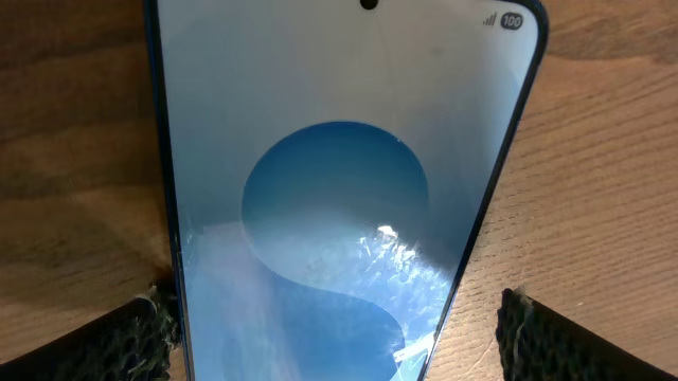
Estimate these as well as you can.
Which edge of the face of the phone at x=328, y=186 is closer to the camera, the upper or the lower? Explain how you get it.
Normal (right, down, forward): x=0.12, y=0.45, z=-0.89
Result: The upper edge.

